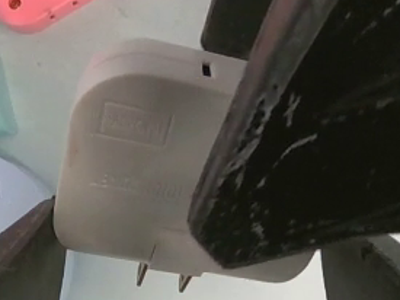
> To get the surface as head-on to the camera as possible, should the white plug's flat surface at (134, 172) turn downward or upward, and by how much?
Turn it up by 38°
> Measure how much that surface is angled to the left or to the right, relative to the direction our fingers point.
Right by 2°
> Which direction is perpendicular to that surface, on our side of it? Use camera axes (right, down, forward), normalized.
(0.03, 0.58, -0.81)
